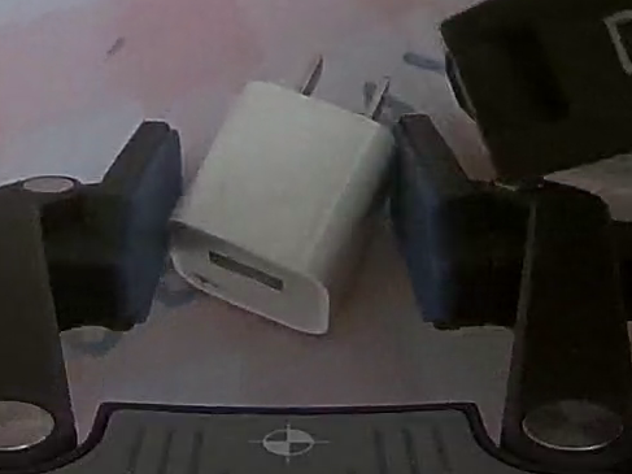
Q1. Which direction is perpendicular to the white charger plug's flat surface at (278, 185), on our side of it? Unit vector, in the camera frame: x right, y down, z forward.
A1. x=0.00, y=-0.41, z=-0.91

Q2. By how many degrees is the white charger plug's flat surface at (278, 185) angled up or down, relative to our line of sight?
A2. 28 degrees up.

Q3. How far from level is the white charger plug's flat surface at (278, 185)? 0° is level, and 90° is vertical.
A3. 4 degrees.

